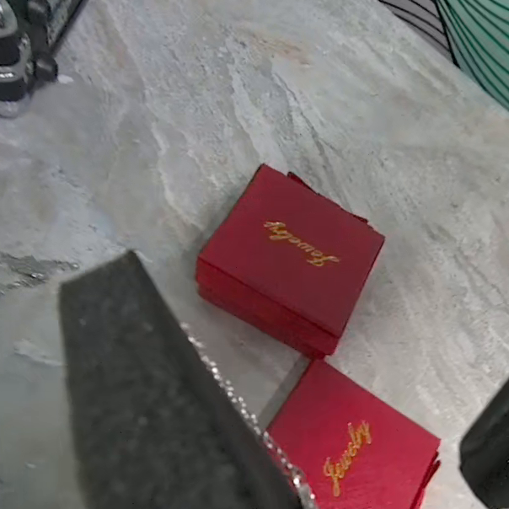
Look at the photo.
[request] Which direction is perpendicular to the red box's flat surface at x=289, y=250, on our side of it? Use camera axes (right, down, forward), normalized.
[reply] x=0.19, y=-0.64, z=-0.75
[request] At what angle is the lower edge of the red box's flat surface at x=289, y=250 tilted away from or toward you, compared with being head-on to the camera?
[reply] toward by 41 deg
